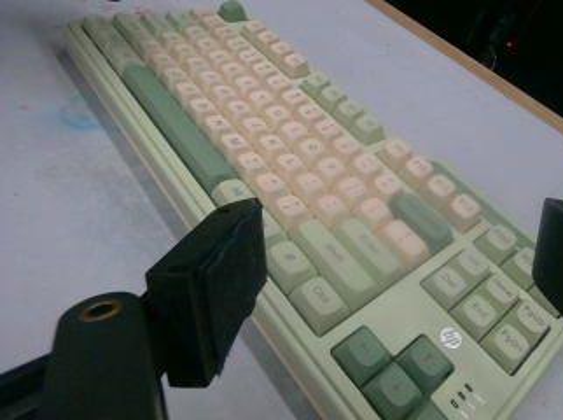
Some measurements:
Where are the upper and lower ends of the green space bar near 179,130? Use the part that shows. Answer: 129,66 and 222,186
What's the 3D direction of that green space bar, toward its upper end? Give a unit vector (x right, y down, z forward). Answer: [-0.54, -0.65, 0.54]
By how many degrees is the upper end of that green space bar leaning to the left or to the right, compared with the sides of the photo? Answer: 38° to the left
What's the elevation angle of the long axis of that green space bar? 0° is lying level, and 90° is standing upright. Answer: 1°
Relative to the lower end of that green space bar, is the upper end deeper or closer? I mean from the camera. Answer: Deeper
